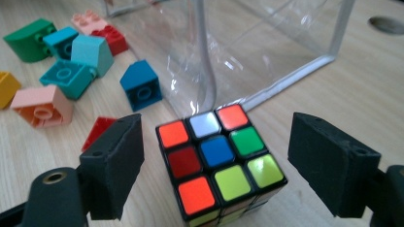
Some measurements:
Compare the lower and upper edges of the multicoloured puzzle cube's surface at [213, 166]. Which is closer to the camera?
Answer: the lower edge
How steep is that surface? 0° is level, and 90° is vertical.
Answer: 2°
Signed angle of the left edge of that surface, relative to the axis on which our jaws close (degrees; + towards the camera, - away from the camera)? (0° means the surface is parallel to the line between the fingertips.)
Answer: 0
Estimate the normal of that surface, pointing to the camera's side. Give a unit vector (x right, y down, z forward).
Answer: x=0.02, y=-0.57, z=-0.82
